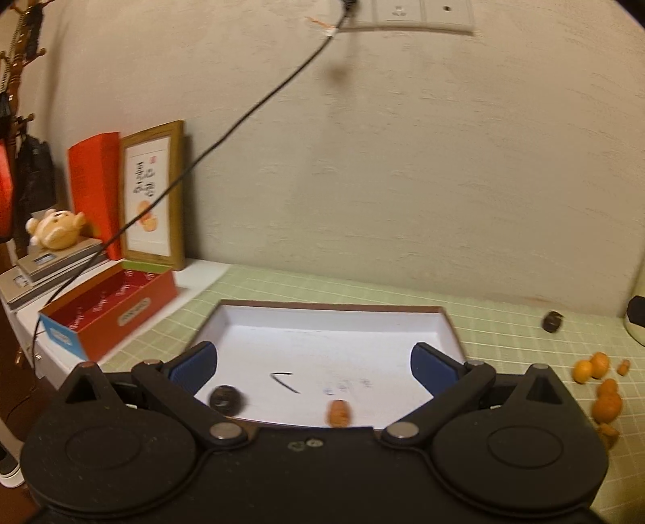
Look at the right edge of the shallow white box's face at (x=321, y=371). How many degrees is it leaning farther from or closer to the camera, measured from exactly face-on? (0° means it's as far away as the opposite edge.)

1° closer.

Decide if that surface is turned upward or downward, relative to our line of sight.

Up.

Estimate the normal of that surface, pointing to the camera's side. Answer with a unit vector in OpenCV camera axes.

[-0.01, -0.92, -0.39]

